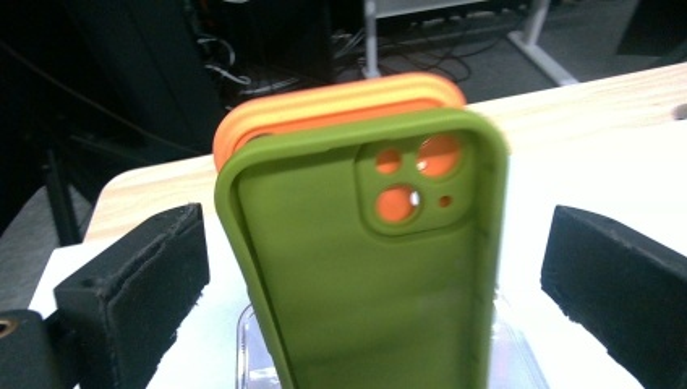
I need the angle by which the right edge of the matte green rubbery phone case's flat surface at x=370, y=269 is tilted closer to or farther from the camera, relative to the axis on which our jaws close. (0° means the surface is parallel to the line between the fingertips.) 7° farther.
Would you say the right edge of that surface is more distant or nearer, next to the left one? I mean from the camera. More distant.
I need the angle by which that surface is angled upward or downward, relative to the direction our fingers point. 9° down.
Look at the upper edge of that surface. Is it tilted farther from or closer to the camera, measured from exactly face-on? Closer.
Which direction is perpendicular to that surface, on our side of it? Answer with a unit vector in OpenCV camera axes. (0.12, 0.44, -0.89)
